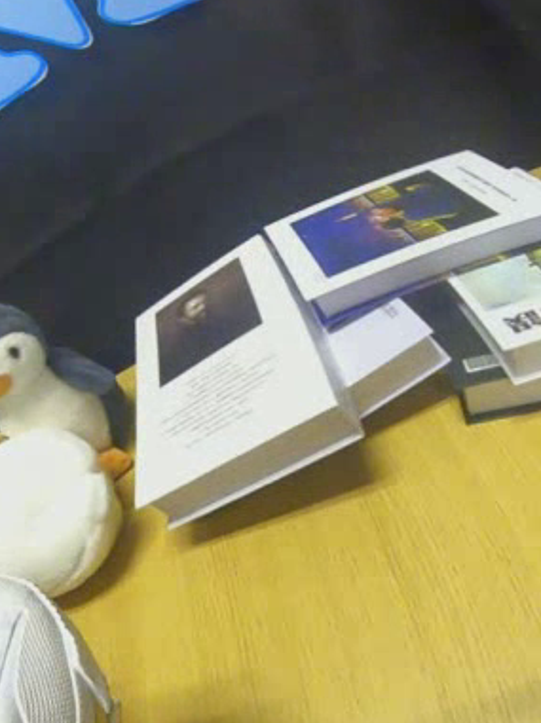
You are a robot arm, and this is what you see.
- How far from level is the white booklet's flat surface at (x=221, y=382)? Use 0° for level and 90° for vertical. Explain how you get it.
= Normal (right, down, forward): (-0.57, -0.61, -0.55)
Up: (-0.46, -0.64, -0.61)
Result: 8 degrees
